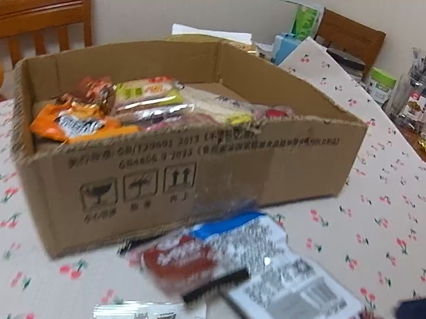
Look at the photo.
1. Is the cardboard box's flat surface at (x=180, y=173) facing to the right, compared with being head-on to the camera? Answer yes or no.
yes
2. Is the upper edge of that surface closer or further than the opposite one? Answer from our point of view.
closer
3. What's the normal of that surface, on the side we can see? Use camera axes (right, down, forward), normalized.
(0.46, 0.54, -0.71)
